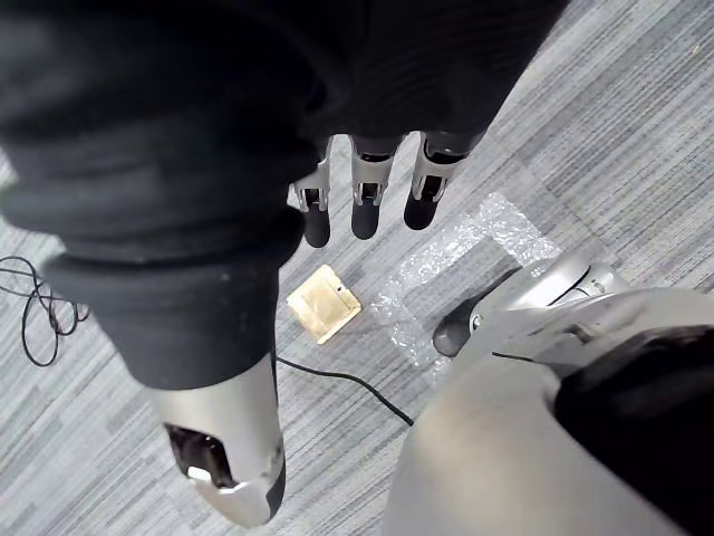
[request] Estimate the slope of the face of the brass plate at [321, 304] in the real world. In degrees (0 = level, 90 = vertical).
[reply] 1°
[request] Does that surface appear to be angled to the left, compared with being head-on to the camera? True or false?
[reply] true
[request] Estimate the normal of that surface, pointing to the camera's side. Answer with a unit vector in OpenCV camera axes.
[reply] (-0.25, -0.06, -0.97)
